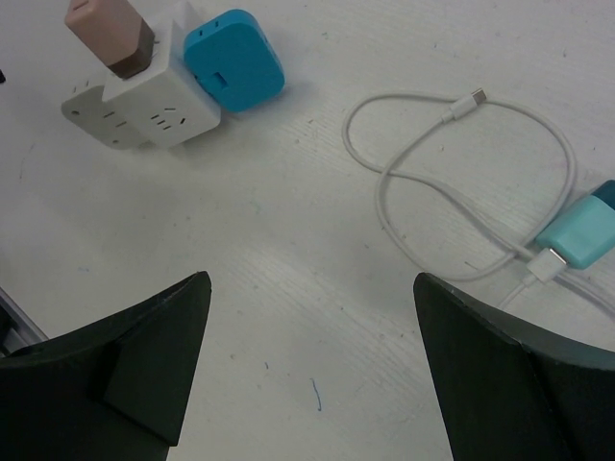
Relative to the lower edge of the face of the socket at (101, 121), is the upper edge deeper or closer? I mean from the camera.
closer

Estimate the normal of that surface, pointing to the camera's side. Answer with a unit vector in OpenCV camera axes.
(0.15, 0.88, -0.45)

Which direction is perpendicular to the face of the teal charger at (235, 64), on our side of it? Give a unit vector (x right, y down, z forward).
(0.16, 0.86, -0.49)

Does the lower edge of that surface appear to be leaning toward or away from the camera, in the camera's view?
away from the camera

